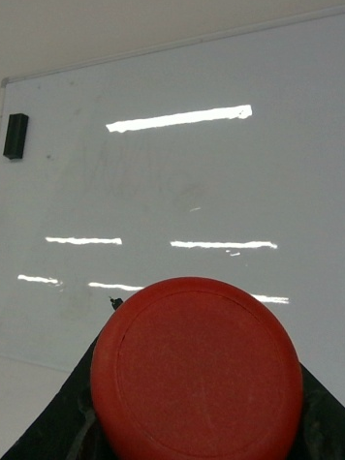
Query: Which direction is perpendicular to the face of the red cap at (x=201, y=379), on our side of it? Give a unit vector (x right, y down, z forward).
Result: x=0.04, y=-0.58, z=-0.82
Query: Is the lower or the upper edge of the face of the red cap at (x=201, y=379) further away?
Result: the upper edge
